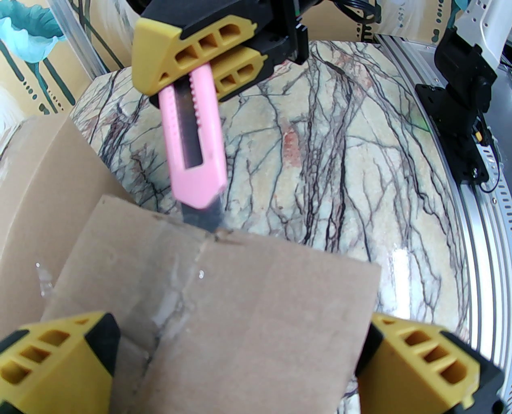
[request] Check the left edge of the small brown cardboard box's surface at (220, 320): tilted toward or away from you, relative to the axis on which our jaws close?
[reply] away
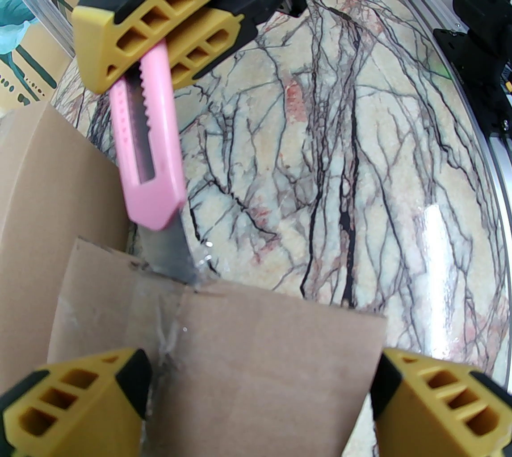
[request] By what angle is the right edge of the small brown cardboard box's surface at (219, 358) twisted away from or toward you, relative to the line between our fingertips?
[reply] 17 degrees toward
